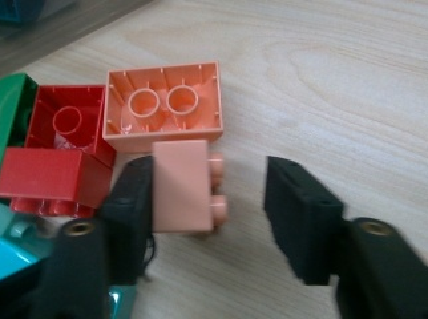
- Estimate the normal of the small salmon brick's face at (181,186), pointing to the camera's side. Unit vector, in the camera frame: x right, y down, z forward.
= (0.03, -0.26, -0.97)
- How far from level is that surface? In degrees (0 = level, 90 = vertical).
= 3 degrees.
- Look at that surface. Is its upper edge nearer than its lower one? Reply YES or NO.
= NO
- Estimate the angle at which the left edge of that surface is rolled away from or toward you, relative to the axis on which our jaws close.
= Away from me by 4 degrees.
